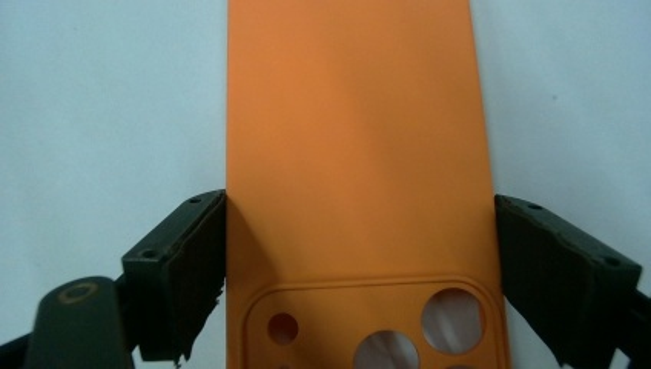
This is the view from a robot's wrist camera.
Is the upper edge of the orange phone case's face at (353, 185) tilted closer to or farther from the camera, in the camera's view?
farther
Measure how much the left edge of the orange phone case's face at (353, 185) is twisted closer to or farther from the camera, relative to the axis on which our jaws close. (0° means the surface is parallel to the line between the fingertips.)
0 deg
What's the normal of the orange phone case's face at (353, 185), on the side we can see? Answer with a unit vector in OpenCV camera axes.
(0.01, -0.19, -0.98)
